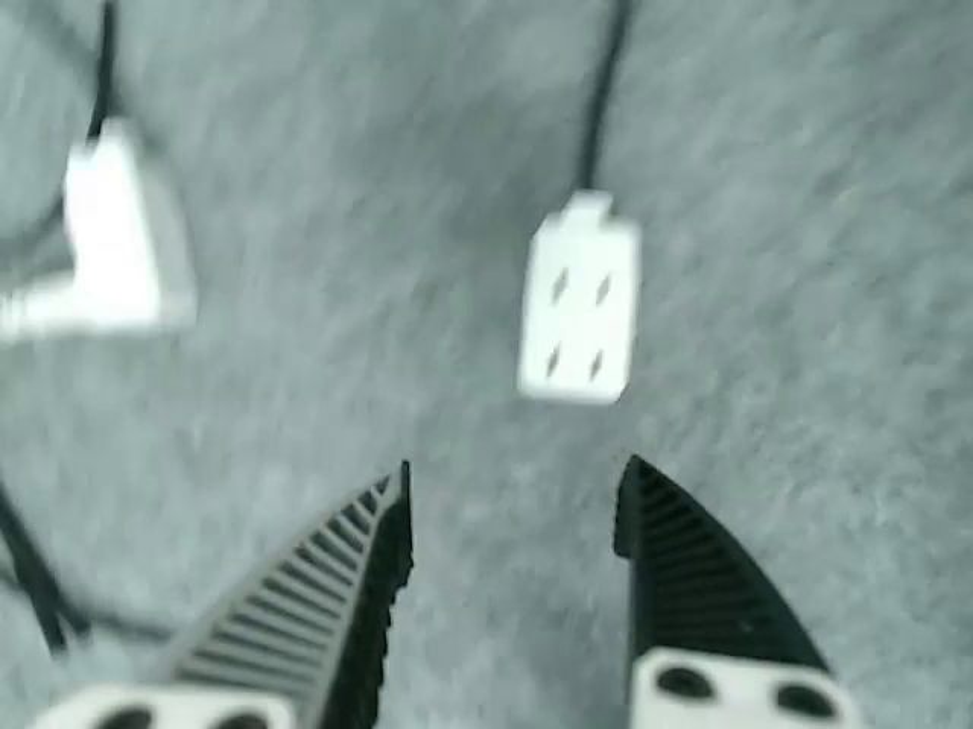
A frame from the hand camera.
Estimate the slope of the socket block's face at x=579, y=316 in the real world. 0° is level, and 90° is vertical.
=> 1 degree
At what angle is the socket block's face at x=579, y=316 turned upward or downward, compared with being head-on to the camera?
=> Downward by 2 degrees
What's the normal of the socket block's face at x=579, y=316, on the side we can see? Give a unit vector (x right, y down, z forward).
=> (-0.07, 0.10, -0.99)
